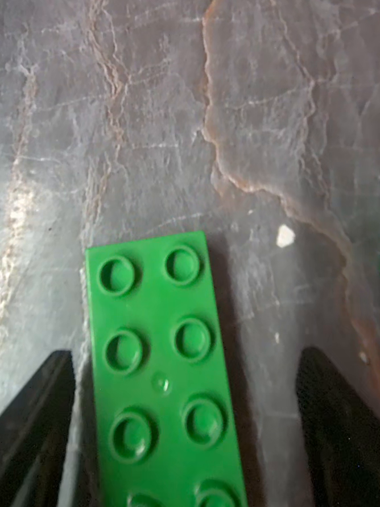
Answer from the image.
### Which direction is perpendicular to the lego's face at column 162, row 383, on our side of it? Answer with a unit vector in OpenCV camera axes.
[0.07, -0.08, -0.99]

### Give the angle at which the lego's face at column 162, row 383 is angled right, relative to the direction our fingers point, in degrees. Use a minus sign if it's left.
4

